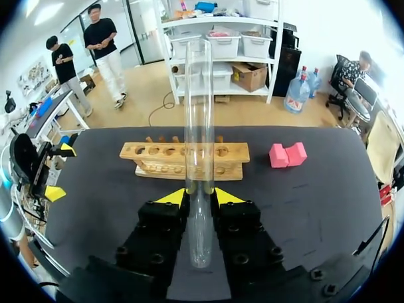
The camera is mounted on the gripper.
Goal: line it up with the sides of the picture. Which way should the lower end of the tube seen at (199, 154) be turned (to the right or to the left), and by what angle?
turn it left by 1 degree
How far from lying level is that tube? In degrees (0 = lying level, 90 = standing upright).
36 degrees
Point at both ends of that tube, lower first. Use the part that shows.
(202, 268) and (199, 40)
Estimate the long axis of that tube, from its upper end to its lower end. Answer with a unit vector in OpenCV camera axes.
[0.01, 1.00, 0.06]
